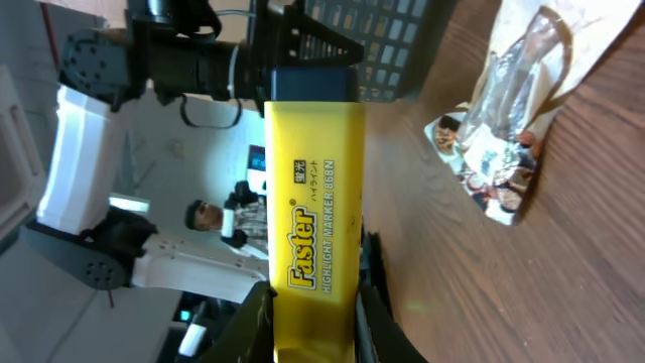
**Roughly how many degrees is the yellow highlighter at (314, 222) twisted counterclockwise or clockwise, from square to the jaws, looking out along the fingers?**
0°

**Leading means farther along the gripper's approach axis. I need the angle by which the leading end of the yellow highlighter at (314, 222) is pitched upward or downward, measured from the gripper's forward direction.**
upward by 74°

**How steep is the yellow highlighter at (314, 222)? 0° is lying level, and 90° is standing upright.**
12°

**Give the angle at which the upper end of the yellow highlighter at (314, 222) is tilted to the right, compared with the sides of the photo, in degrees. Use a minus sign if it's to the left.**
0

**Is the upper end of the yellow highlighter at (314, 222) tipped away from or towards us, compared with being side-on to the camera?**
towards us

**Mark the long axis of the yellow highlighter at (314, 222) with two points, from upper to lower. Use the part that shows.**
(314, 94) and (315, 362)

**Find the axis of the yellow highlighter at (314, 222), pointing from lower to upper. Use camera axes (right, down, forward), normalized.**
[0.00, -0.99, -0.16]

